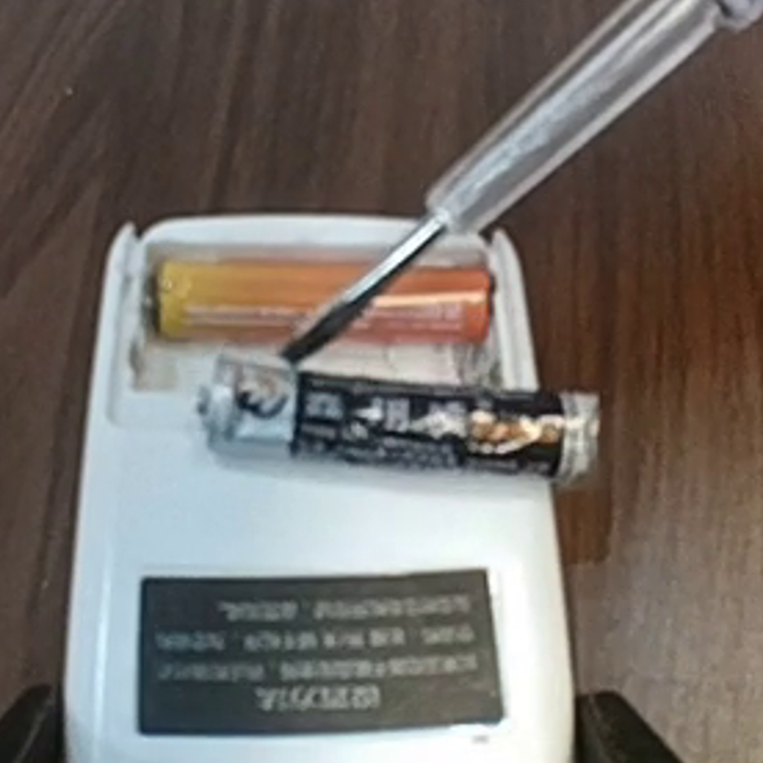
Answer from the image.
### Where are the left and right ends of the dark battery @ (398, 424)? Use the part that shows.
(200, 404) and (596, 440)

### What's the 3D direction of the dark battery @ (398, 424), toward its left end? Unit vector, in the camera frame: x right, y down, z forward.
(-1.00, -0.09, 0.04)

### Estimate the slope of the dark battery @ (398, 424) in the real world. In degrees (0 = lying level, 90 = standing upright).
11 degrees.

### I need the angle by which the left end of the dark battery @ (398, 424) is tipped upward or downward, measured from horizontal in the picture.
5 degrees up.

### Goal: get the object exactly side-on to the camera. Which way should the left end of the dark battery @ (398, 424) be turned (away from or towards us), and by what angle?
Turn it 1 degree towards us.

